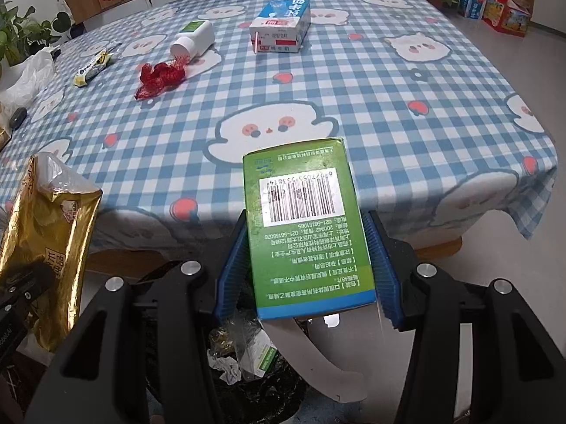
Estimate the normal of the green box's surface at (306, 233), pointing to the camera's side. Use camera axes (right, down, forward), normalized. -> x=-0.12, y=-0.25, z=-0.96
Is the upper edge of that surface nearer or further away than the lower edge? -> further away
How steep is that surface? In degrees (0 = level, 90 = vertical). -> 11°
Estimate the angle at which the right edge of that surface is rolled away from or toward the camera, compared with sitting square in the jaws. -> toward by 1°
